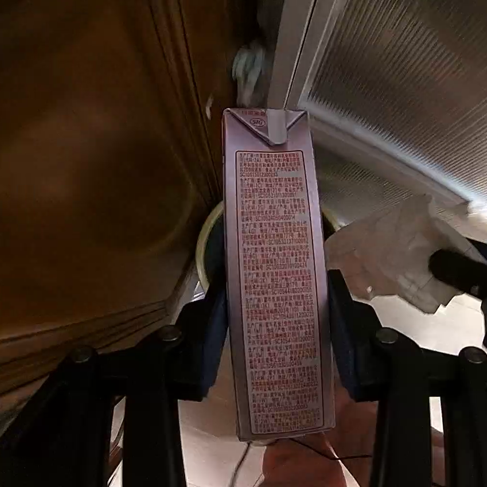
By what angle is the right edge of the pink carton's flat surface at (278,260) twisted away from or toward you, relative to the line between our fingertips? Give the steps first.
Normal (right, down, forward): [0.04, -0.17, -0.98]
Line between the fingertips: [1.00, 0.01, -0.08]
Result: 7° away
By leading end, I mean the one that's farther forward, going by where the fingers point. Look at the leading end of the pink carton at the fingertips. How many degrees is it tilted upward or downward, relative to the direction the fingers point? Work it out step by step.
Ends: upper (264,106); lower (289,438)
Axis, lower to upper (right, down, forward): [-0.05, -0.99, 0.16]
Fingers: [0.08, -0.40, 0.91]
Result: 58° up
